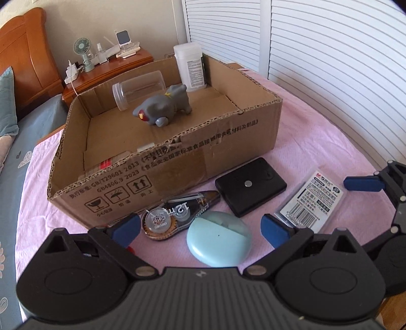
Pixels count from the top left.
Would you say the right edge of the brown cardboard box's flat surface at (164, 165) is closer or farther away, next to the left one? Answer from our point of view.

farther away

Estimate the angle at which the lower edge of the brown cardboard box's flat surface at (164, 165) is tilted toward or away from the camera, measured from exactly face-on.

away by 43 degrees

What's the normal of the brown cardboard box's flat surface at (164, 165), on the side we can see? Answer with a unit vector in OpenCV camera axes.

[0.42, 0.66, -0.62]

